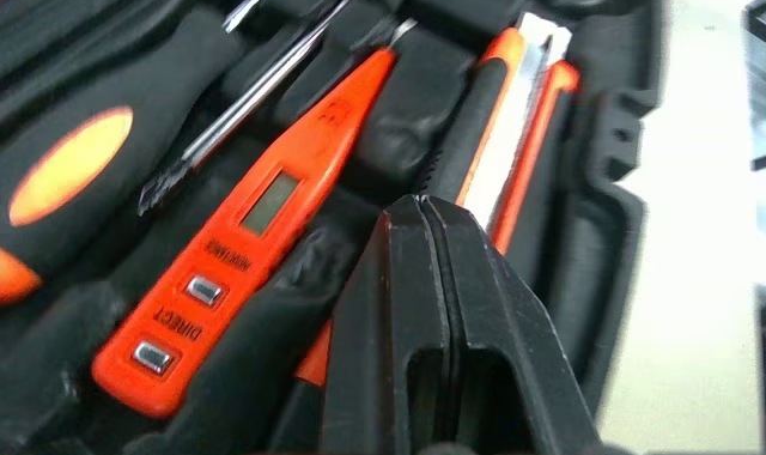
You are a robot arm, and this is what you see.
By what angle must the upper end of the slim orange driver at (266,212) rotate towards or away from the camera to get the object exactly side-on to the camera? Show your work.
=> Ends: upper (390,49); lower (122,402)
Axis, lower to upper (right, down, forward): (0.44, -0.76, 0.48)
Result: Turn it 27 degrees towards the camera.
